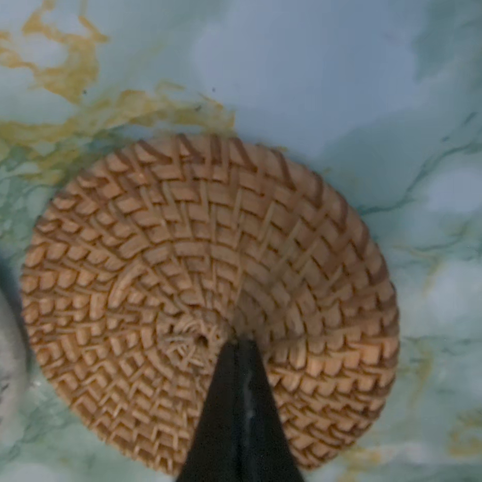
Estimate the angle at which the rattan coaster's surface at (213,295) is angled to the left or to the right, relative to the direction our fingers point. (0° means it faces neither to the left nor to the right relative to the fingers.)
7 degrees to the left

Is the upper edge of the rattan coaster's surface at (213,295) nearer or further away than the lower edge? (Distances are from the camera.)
nearer

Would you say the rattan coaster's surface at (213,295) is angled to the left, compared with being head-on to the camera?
yes

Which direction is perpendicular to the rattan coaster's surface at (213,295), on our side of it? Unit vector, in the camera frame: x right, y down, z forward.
x=-0.09, y=0.43, z=-0.90

